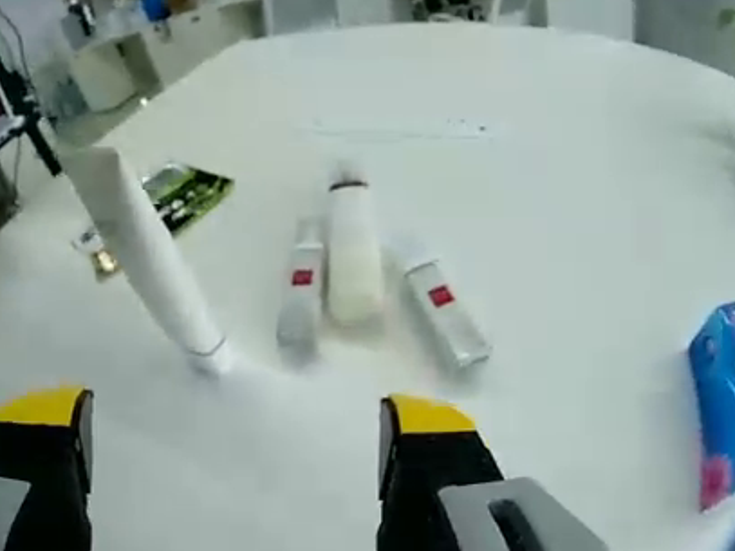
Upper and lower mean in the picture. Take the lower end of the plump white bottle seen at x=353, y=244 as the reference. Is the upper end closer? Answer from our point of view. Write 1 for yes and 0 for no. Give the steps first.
Ends: upper x=345, y=165; lower x=357, y=324
Axis, lower to upper (right, down, forward): (-0.07, -0.80, 0.60)
Result: 0
